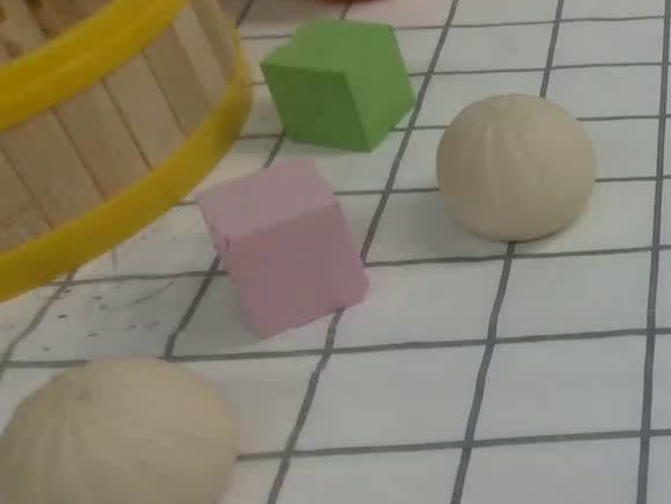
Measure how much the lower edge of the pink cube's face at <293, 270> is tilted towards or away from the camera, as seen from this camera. 31 degrees away from the camera
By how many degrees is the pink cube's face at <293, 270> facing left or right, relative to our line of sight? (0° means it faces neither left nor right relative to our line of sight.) 16 degrees right
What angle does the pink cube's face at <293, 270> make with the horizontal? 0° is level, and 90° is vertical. 88 degrees
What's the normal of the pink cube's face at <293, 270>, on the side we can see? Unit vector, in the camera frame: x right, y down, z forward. [0.27, 0.49, -0.83]
